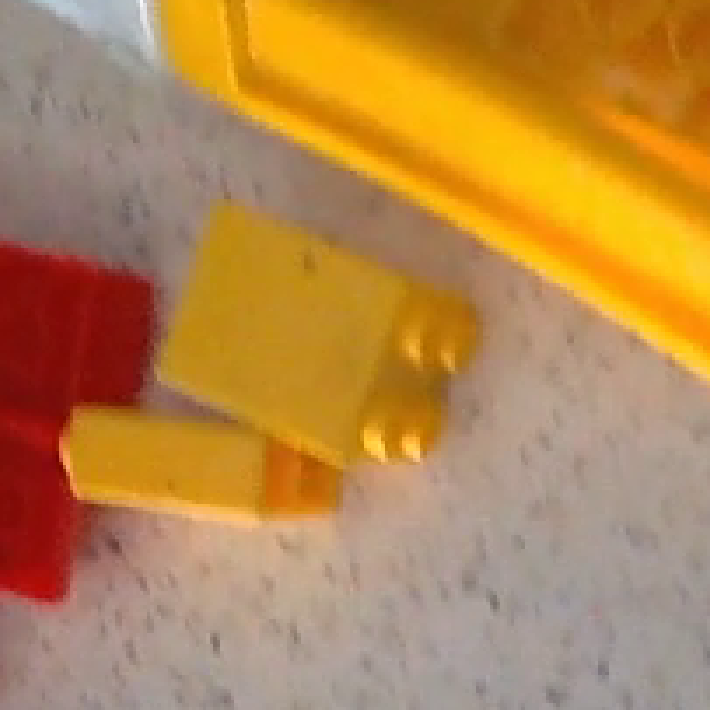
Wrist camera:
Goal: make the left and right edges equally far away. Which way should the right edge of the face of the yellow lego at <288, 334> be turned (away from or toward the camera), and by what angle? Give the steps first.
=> Normal (right, down, forward): x=-0.40, y=-0.09, z=-0.91
Result: turn it away from the camera by 27°
